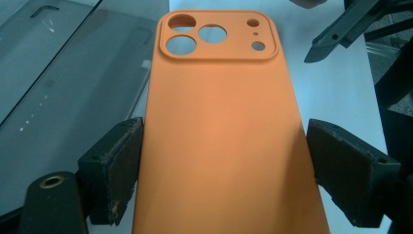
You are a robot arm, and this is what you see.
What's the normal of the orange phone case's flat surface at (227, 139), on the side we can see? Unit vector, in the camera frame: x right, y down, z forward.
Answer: x=0.06, y=-0.47, z=-0.88
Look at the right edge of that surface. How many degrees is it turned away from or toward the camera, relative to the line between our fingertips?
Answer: 3 deg away
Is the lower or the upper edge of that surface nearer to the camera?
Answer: Lower
